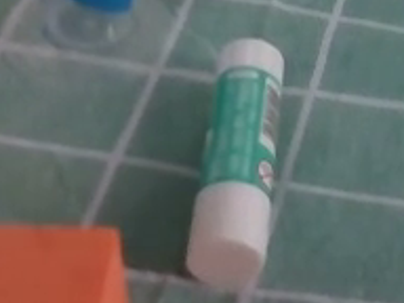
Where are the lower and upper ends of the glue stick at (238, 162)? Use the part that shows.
(224, 289) and (252, 38)

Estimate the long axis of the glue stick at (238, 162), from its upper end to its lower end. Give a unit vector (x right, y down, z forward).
(-0.09, 0.73, -0.67)

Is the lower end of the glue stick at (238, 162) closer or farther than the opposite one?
Closer.

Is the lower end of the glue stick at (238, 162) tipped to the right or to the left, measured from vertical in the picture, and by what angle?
Left by 6°.

